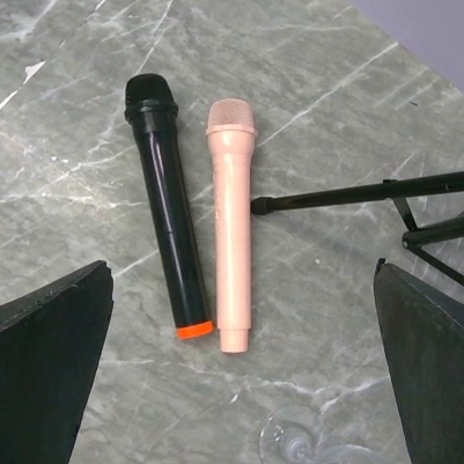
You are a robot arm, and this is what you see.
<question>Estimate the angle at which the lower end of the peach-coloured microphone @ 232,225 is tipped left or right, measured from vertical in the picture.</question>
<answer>right by 1°</answer>
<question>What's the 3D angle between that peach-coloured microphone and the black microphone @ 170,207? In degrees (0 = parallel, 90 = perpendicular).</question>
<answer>11°</answer>
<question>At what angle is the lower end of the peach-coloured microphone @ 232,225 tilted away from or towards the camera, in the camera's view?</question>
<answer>towards the camera by 4°</answer>
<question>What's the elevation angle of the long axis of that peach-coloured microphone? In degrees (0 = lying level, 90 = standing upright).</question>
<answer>5°</answer>
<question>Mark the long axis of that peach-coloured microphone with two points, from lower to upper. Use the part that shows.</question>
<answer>234,352 and 231,100</answer>
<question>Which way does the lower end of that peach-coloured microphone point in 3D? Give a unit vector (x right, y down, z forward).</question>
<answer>(0.01, 1.00, -0.06)</answer>
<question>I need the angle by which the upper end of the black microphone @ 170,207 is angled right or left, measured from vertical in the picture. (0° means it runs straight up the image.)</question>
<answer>left by 11°</answer>
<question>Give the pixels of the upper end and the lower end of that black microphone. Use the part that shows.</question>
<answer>145,74 and 195,337</answer>
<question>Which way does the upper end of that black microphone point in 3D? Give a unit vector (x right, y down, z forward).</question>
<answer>(-0.20, -0.98, 0.04)</answer>
